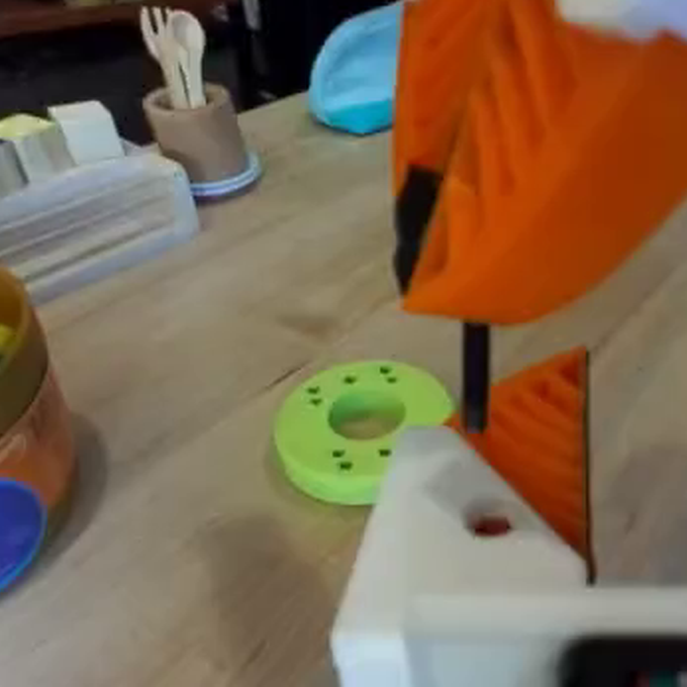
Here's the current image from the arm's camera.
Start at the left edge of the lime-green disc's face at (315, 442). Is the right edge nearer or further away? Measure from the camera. nearer
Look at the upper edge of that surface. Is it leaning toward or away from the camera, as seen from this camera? away
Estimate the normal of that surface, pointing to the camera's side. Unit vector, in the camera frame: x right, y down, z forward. (-0.11, -0.78, -0.61)
